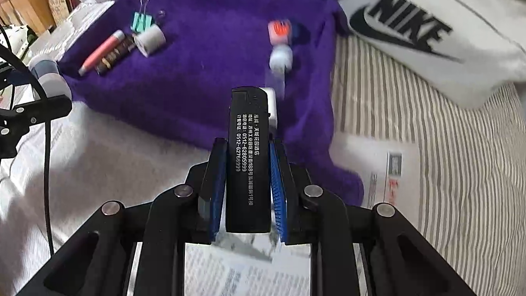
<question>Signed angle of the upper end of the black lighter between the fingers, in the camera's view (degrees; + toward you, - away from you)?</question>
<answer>-13</answer>
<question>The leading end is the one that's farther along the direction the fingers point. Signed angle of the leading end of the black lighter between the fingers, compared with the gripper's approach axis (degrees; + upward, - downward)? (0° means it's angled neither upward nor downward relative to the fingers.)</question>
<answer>45</answer>
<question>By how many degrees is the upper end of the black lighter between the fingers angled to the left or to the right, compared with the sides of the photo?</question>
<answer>0°</answer>
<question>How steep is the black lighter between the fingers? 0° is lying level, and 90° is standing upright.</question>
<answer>9°</answer>
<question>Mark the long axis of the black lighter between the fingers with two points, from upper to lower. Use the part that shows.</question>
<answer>248,86 and 248,233</answer>
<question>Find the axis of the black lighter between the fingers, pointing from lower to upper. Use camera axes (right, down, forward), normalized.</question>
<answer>[-0.02, -0.97, 0.25]</answer>
